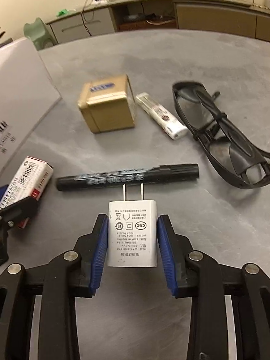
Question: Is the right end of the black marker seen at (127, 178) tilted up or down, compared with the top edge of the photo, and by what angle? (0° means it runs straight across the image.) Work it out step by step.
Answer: Ends: right (199, 171); left (55, 184)
Result: Up by 5°

